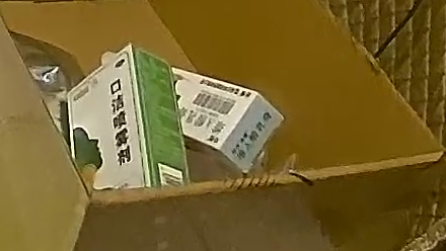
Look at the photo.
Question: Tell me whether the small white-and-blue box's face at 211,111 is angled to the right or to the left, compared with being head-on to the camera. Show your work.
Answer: Normal (right, down, forward): (-0.60, -0.53, -0.60)
Result: left

